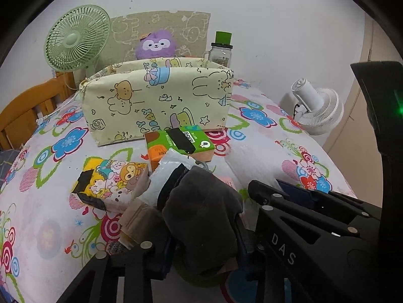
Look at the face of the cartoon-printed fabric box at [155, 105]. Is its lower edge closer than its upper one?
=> No.
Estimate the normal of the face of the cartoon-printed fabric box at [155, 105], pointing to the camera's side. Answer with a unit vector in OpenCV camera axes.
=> x=0.26, y=0.67, z=-0.69
